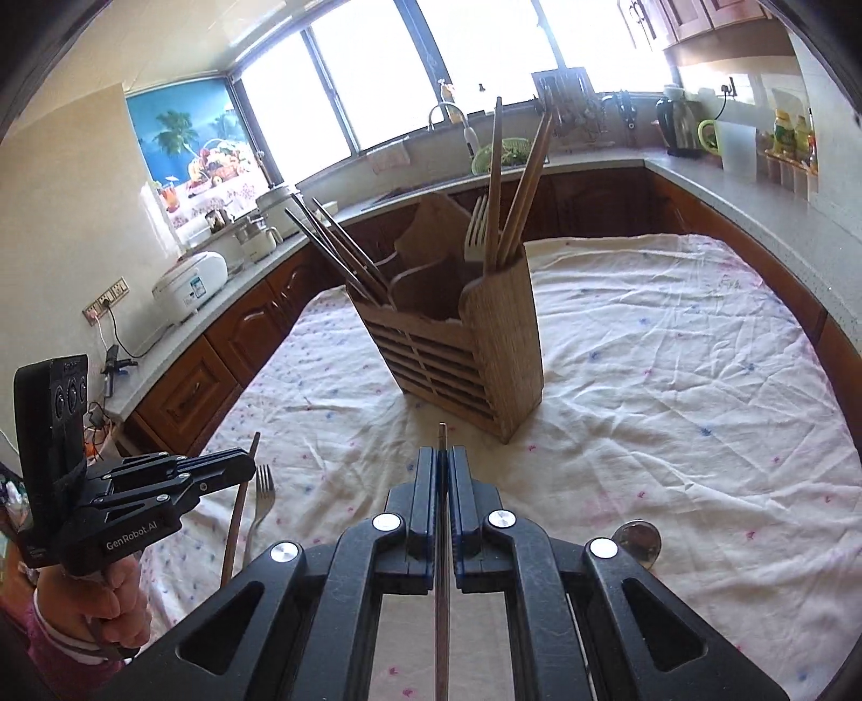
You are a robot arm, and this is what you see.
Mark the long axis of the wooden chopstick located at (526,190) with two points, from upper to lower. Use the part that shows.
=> (552,113) and (499,269)
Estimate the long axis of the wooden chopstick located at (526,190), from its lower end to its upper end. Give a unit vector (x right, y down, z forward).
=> x=0.22, y=-0.78, z=-0.58
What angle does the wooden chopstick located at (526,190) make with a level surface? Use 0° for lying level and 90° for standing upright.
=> 58°.
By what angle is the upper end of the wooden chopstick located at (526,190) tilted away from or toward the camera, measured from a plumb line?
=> 7° away from the camera.
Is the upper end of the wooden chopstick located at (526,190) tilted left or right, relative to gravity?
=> Right.
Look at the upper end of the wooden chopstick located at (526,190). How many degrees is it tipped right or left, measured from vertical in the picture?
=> 19° right.
